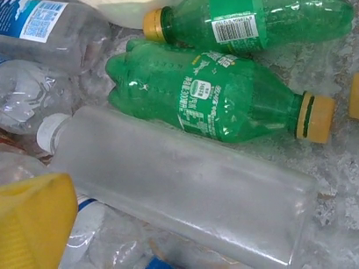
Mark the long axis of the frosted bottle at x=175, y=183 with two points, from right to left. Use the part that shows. x=306, y=234 and x=39, y=128
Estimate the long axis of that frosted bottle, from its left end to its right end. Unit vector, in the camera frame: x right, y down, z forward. x=0.86, y=0.31, z=-0.41
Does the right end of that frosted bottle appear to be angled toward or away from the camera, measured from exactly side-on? Toward
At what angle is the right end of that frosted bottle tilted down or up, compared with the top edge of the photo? Down by 22 deg
